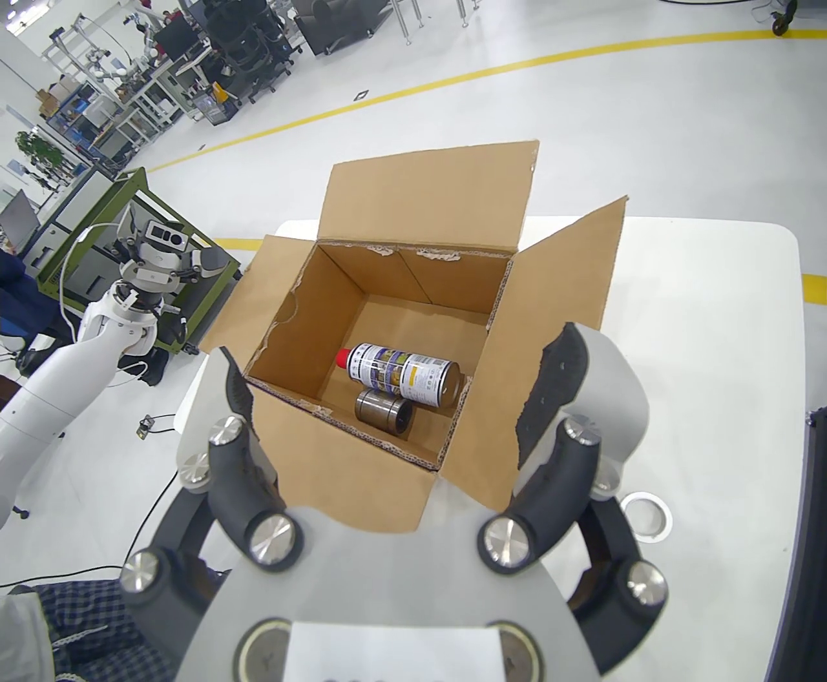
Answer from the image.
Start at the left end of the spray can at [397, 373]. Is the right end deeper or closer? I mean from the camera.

Closer

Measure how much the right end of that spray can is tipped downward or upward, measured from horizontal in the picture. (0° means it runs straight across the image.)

17° down

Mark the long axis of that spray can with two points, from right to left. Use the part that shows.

[458, 391] and [337, 354]

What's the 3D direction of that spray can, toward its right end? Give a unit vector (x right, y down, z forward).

x=0.86, y=0.21, z=-0.47

